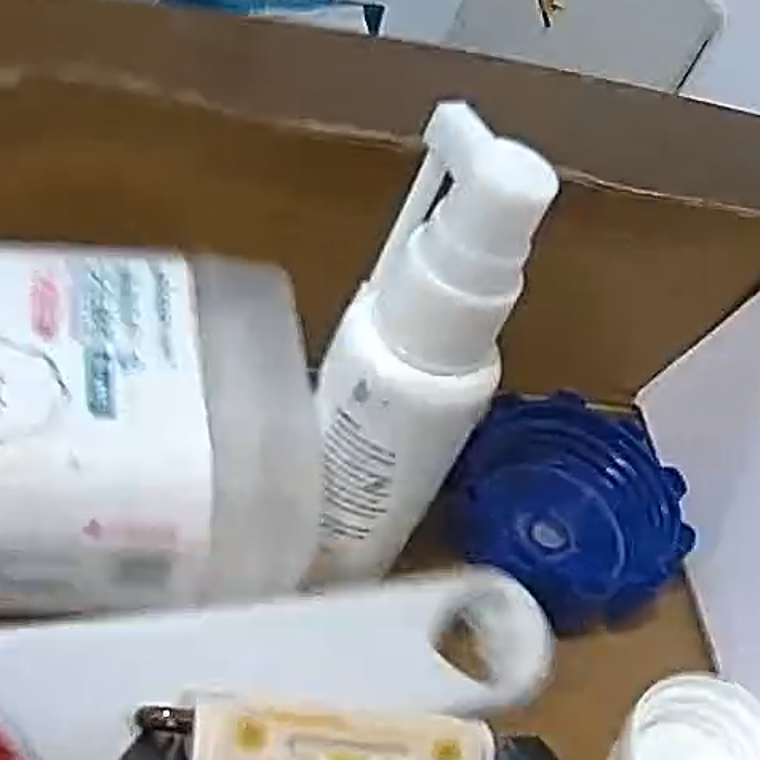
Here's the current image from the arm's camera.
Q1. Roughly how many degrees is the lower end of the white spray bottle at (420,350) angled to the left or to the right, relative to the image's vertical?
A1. 19 degrees left

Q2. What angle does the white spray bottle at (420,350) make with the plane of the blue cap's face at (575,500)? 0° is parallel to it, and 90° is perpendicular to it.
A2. 68 degrees

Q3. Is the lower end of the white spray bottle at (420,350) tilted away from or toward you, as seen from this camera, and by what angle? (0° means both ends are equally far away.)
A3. 27 degrees away

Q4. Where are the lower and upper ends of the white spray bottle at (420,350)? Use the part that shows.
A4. (340,585) and (500,115)

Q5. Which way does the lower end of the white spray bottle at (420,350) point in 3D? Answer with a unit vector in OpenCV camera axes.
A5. x=-0.27, y=0.84, z=0.47

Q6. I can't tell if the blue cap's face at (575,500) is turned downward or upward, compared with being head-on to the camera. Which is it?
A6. up

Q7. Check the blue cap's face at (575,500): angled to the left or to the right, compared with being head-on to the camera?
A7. right

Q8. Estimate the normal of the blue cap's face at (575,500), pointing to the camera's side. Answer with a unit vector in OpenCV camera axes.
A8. x=0.28, y=-0.59, z=-0.76

